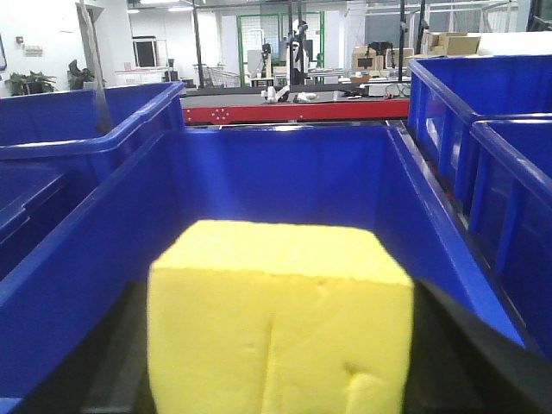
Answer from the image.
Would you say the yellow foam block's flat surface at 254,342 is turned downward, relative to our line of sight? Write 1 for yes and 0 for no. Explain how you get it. Normal (right, down, forward): (-0.05, 0.25, -0.97)
Result: 1
